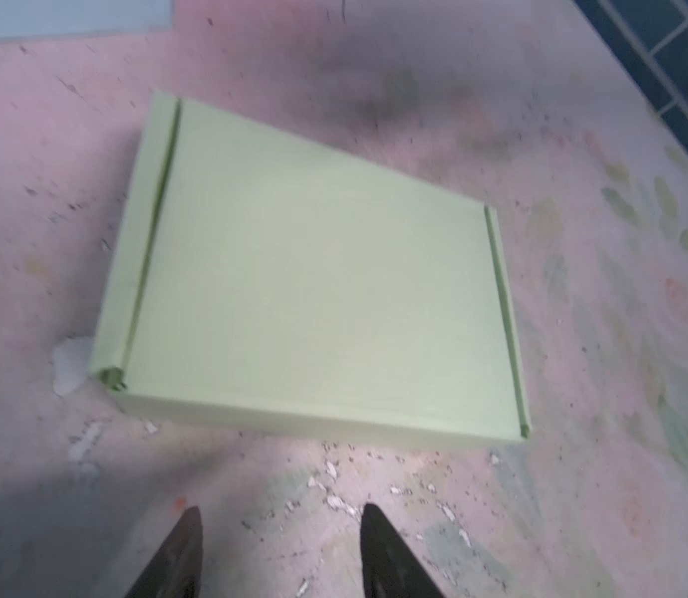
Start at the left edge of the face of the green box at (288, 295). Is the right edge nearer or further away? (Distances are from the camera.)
Further away.
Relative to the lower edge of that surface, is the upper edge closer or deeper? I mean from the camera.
Deeper.
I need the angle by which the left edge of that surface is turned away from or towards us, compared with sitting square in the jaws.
17° towards us.
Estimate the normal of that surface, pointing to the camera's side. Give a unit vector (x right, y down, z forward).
(0.47, -0.37, -0.81)
